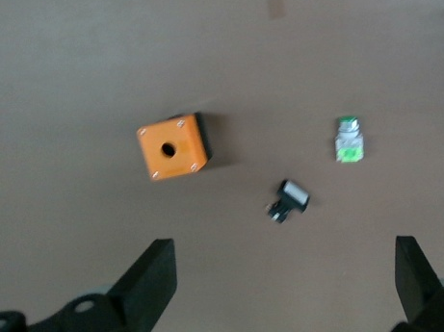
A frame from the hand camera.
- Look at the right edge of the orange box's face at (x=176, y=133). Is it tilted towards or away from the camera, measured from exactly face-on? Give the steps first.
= Normal (right, down, forward): (-0.26, 0.32, -0.91)
Result: towards
